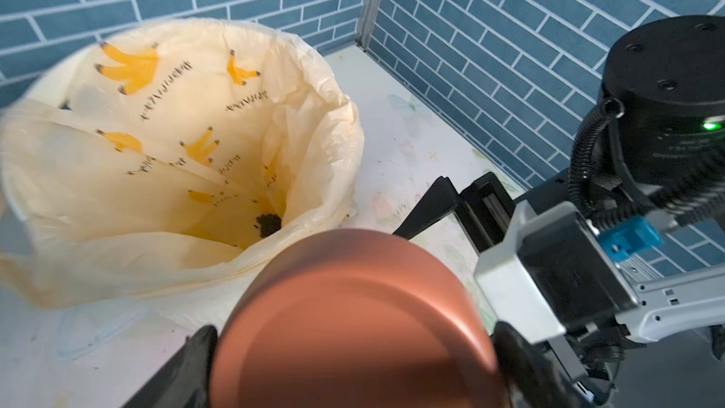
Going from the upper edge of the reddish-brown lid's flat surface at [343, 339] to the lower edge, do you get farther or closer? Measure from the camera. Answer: Farther
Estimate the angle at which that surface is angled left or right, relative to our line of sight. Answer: 4° left
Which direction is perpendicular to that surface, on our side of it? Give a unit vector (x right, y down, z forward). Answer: (0.00, 0.32, -0.95)
